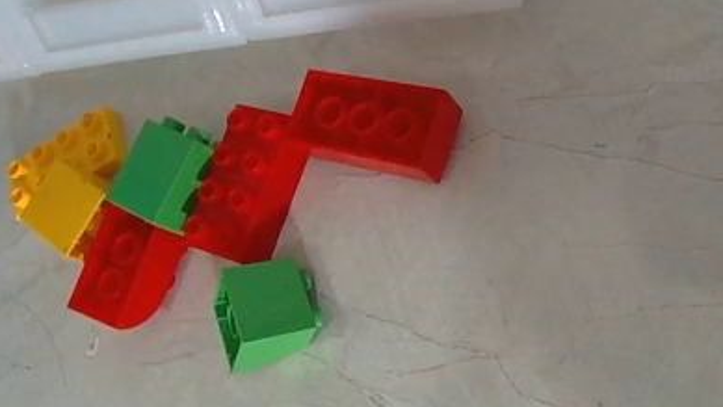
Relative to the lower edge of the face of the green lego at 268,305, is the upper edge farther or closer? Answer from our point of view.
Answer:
Farther
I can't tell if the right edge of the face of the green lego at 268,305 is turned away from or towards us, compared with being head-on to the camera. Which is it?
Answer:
Away
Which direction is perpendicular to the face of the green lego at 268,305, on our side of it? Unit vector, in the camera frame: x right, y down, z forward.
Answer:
[0.25, -0.55, -0.80]
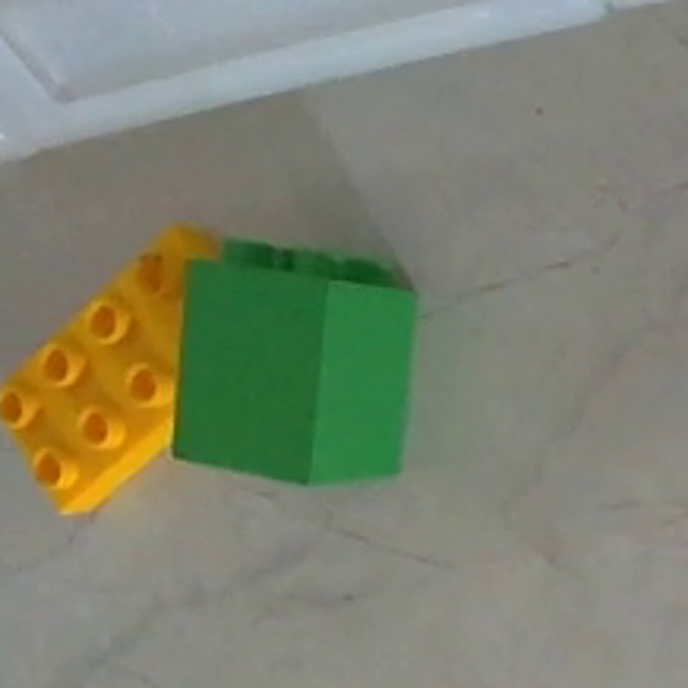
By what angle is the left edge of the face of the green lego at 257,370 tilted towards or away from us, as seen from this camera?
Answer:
36° away
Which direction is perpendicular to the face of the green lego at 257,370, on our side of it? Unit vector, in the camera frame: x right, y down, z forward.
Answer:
[-0.54, -0.02, -0.84]
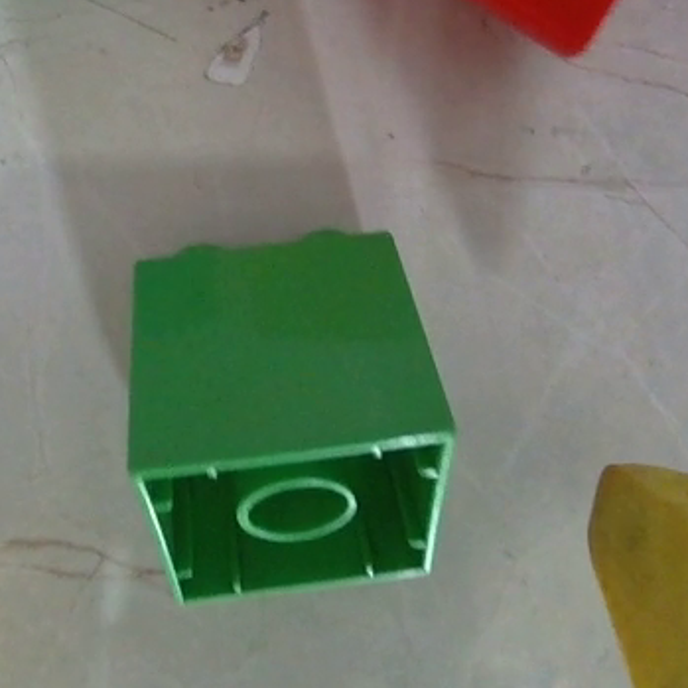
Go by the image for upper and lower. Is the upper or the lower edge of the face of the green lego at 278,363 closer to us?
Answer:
Lower
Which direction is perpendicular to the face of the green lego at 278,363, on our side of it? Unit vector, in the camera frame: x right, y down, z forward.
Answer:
[0.02, -0.63, -0.78]
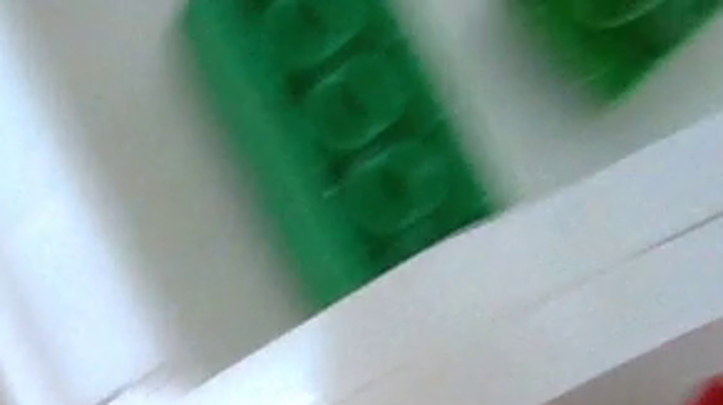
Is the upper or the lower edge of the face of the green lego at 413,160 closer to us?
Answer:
Lower
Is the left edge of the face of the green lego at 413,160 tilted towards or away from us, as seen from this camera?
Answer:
Towards
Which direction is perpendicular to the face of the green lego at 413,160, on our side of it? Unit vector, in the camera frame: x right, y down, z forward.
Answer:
[0.29, -0.41, -0.86]
